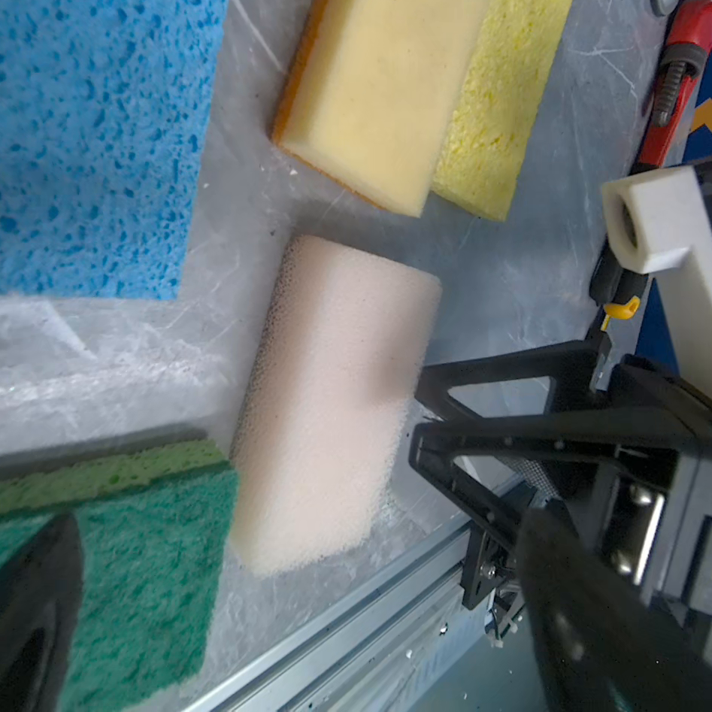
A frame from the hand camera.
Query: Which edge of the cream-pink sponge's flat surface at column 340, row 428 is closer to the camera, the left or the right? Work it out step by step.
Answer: Normal (right, down, forward): x=0.71, y=0.32, z=-0.63
Result: the left edge
